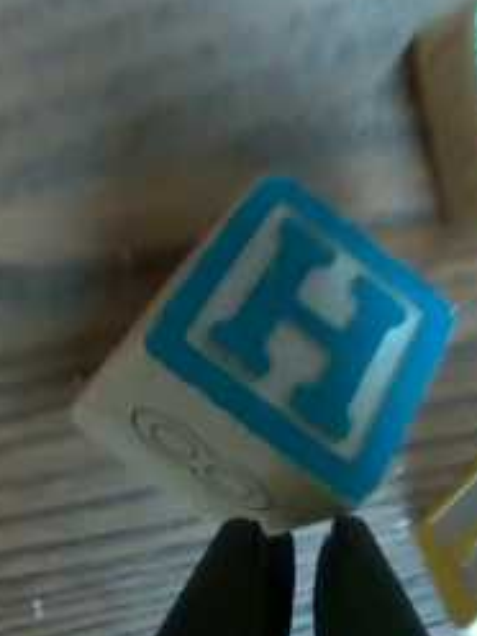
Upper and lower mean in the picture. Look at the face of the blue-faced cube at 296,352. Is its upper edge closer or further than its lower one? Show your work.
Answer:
Normal (right, down, forward): x=0.34, y=-0.30, z=-0.89
Result: Further
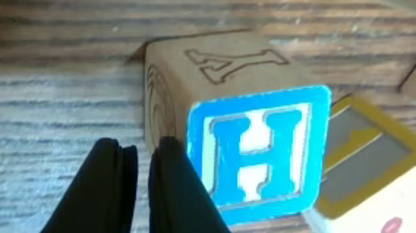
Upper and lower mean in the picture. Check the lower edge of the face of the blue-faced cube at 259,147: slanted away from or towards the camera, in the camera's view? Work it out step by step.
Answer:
Normal (right, down, forward): x=0.31, y=0.45, z=-0.84
Result: Away
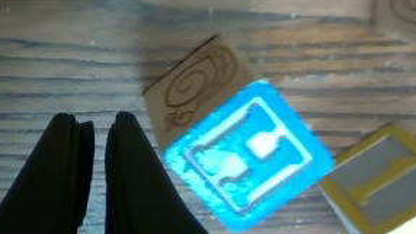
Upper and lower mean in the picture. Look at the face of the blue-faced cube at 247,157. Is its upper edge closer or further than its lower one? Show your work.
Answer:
Normal (right, down, forward): x=0.23, y=0.41, z=-0.89
Result: Closer
